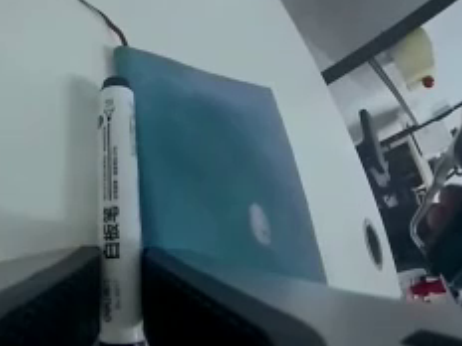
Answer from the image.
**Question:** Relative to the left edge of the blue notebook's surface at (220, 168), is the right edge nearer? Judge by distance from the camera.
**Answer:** no

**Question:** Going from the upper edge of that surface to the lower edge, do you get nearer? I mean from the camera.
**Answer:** yes

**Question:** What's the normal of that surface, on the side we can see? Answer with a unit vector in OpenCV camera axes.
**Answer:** (0.76, -0.31, -0.57)

